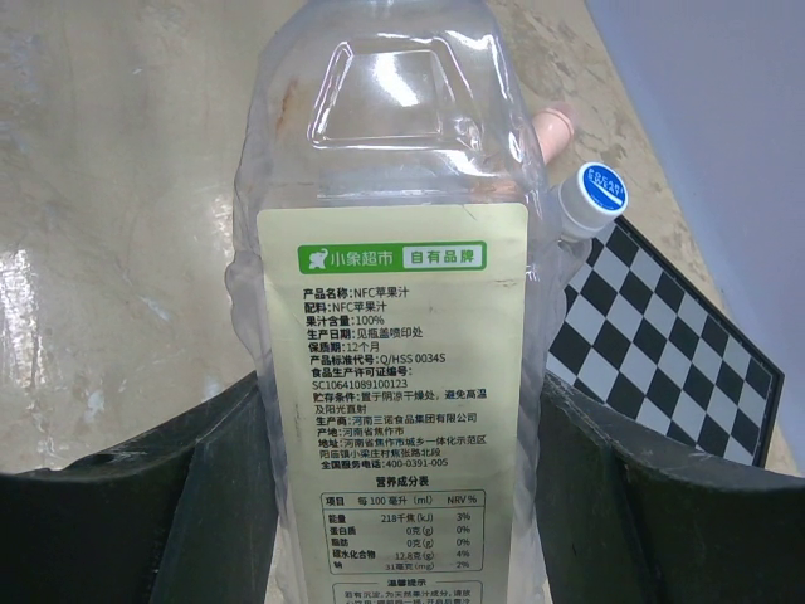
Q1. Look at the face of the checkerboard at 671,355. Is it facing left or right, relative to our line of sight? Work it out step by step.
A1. Normal (right, down, forward): x=0.38, y=-0.31, z=-0.87
Result: Right

